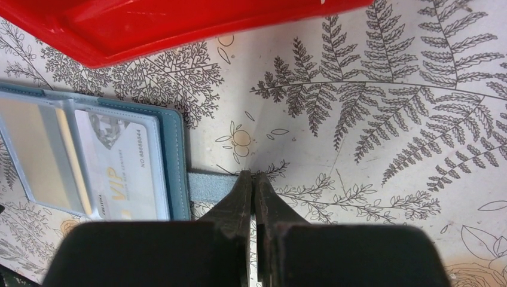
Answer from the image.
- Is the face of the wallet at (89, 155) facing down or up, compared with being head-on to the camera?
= down
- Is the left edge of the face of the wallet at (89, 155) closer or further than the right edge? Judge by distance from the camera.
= further
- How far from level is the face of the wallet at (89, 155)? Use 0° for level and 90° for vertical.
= 2°
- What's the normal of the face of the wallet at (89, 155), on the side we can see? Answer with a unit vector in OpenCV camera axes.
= [-0.30, 0.39, -0.87]
